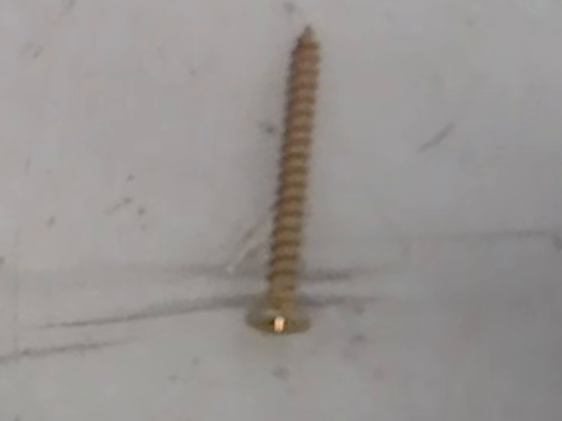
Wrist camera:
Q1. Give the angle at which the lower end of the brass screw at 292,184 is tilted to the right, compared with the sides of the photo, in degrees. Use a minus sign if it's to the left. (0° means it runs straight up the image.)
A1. -6

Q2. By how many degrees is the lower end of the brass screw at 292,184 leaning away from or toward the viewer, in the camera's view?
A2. toward the viewer by 26 deg

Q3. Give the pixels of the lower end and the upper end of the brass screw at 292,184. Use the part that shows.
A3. 278,335 and 308,25

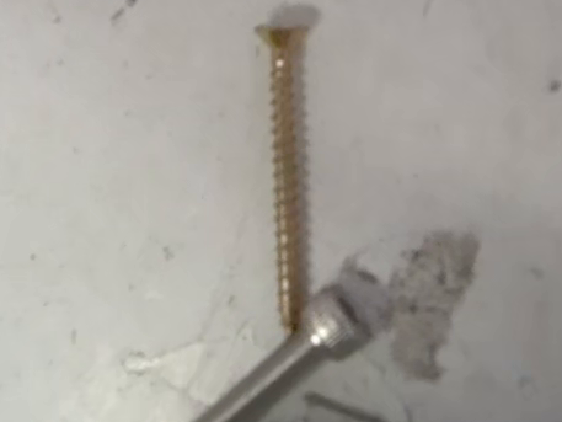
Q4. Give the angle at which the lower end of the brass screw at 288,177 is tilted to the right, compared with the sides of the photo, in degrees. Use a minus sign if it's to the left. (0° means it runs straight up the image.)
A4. 2

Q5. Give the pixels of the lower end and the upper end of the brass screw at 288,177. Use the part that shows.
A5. 294,334 and 283,24

